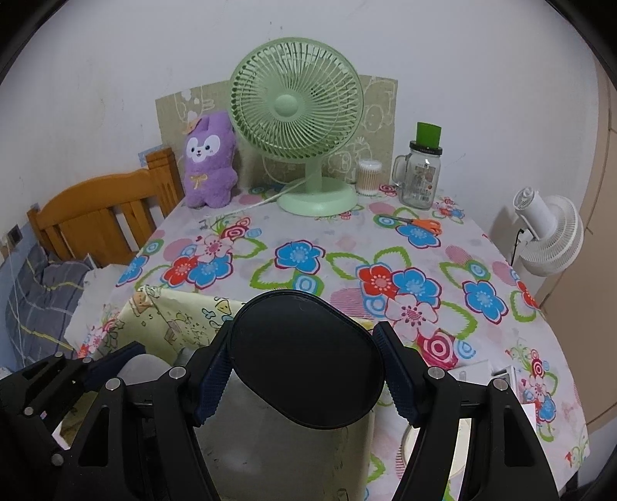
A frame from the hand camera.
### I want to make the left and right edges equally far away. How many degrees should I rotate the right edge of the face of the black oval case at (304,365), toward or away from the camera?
Turn it 2 degrees toward the camera

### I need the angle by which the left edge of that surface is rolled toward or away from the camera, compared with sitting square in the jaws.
2 degrees toward the camera

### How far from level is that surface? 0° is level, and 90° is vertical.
15 degrees

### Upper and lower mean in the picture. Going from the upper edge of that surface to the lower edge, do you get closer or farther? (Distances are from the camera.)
Closer

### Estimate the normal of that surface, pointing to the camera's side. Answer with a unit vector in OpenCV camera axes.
[0.06, -0.61, -0.79]

